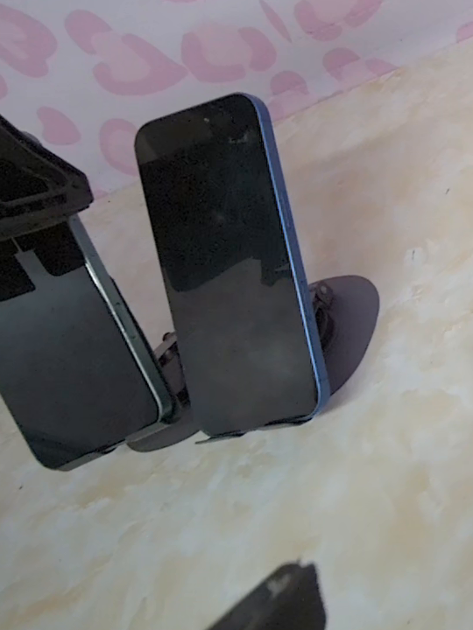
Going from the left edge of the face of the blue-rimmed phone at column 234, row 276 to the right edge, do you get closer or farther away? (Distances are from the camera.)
closer
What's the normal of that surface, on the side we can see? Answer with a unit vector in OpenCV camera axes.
[-0.65, 0.11, -0.75]
